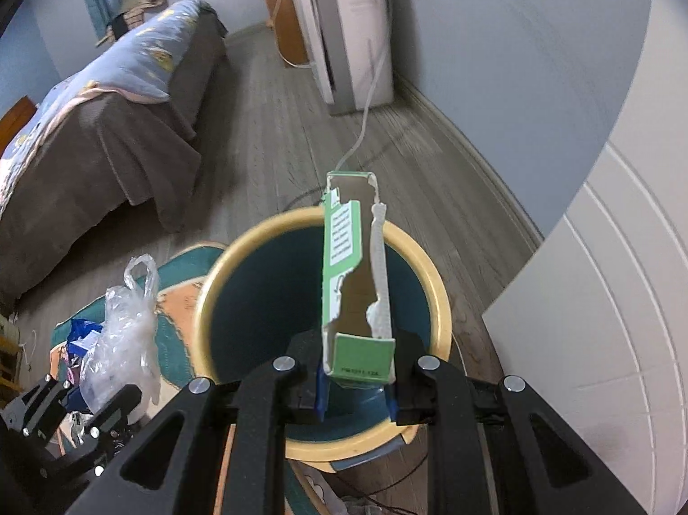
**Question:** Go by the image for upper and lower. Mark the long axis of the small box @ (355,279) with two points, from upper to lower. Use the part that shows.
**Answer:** (349,171) and (361,387)

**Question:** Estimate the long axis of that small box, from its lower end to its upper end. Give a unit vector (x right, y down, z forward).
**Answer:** x=-0.03, y=-0.89, z=0.46

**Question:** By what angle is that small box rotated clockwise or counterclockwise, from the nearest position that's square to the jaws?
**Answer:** Counterclockwise by 4°.

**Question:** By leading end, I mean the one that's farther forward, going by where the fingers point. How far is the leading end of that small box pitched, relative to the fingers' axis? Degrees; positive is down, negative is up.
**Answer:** -46

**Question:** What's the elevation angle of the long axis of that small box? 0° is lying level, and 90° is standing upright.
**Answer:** 2°.

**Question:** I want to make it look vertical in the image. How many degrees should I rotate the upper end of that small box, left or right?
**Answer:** Turn it right by 3°.

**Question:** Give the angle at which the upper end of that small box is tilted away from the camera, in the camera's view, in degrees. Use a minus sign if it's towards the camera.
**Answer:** 26

